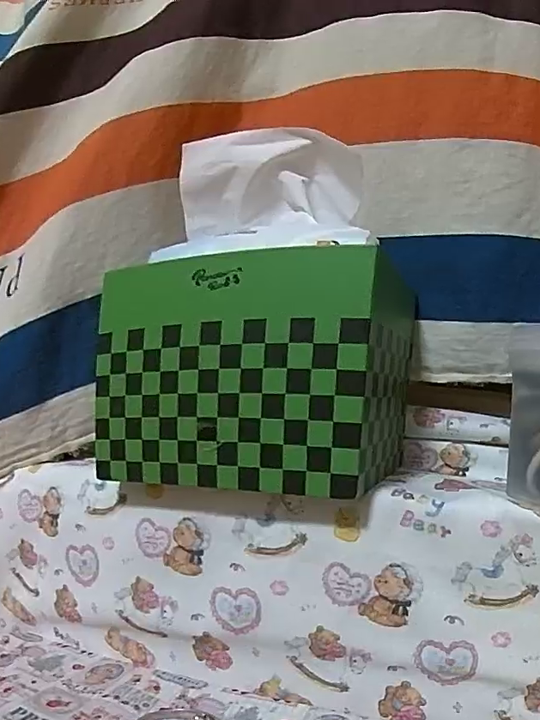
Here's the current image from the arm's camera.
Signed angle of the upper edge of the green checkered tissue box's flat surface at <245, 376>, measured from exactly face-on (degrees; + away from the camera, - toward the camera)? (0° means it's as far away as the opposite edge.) 1
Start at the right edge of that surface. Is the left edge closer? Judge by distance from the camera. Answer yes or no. No.
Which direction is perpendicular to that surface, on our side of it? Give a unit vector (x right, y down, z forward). (-0.41, -0.05, -0.91)
